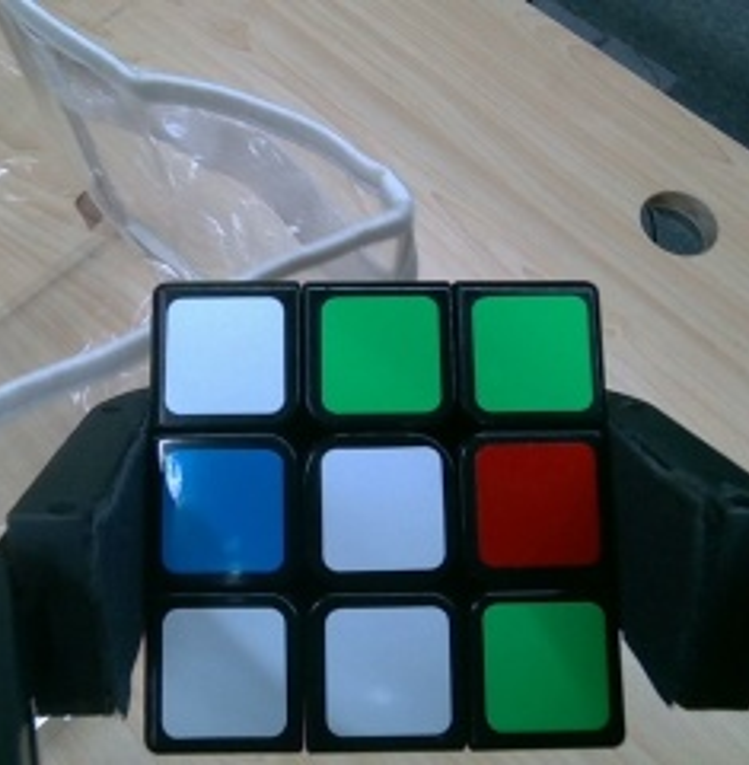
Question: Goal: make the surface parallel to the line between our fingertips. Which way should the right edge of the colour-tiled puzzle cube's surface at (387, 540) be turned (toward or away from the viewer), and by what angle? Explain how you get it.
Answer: Normal (right, down, forward): [0.09, -0.16, -0.98]
Line between the fingertips: [0.99, 0.01, 0.11]
Result: turn it away from the viewer by 1 deg

